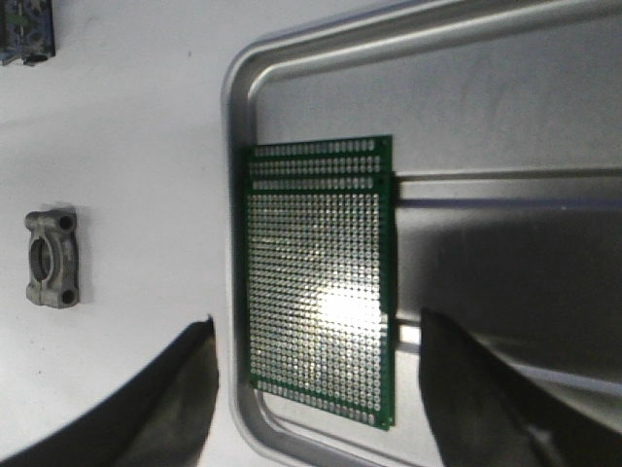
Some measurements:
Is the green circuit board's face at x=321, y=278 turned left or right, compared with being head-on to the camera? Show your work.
Normal (right, down, forward): x=-0.59, y=0.10, z=-0.80
Result: left

